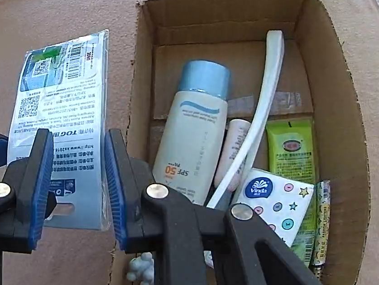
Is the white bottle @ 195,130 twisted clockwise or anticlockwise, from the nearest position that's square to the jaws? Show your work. Ends: upper 210,61; lower 174,198
Axis, lower to upper (right, down, forward): (0.24, -0.95, 0.21)
Fingers: (-0.36, -0.50, 0.79)
Result: clockwise
